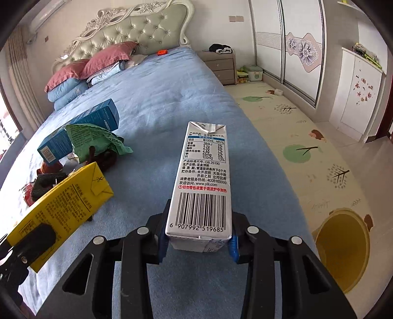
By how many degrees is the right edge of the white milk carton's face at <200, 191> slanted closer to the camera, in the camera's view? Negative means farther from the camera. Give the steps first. Normal (right, down, forward): [0.06, -0.68, -0.73]
Result: -6
